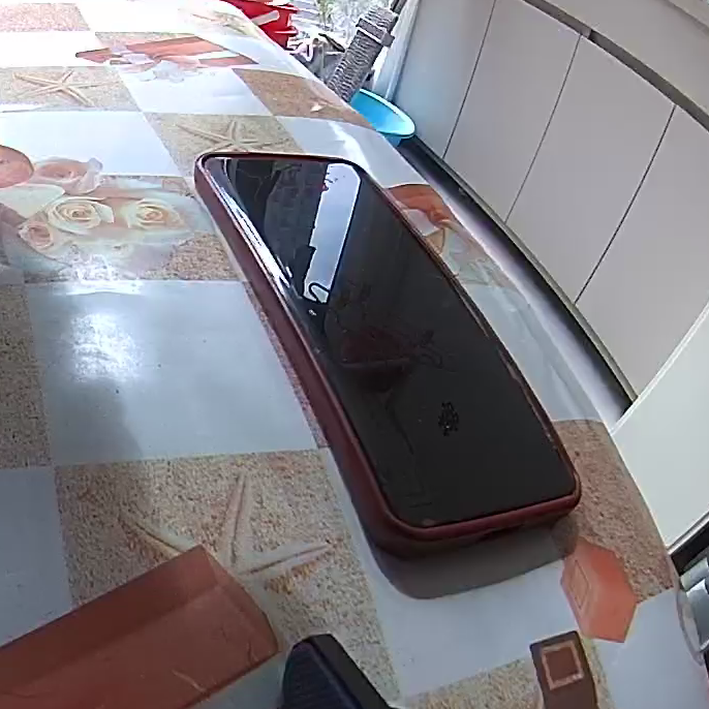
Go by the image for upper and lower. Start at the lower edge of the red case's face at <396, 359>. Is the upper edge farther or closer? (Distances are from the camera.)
Farther.
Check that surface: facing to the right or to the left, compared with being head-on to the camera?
To the right.
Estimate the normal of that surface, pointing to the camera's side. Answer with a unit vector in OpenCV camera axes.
x=0.35, y=-0.69, z=-0.63
